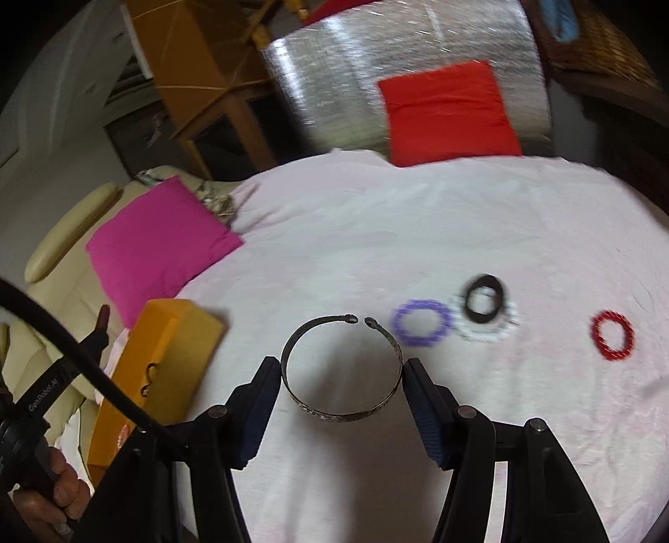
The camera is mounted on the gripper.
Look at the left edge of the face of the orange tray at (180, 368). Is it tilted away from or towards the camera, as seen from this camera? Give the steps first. Normal (right, down, forward): x=0.87, y=-0.06, z=-0.49
Result: Towards
